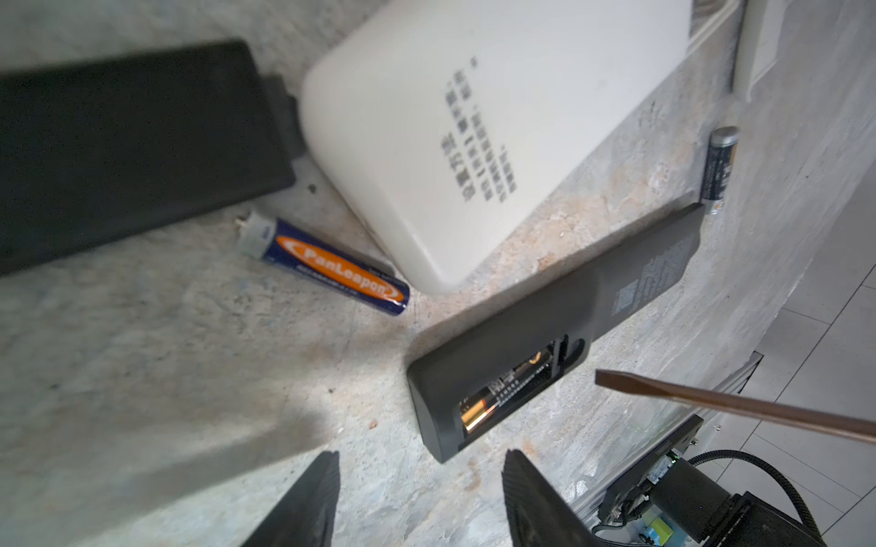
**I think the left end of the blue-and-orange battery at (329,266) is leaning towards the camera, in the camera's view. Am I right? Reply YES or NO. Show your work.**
Ends: left (237,221); right (407,304)
Axis, right to left (right, down, forward): (-0.66, -0.39, -0.64)
Result: YES

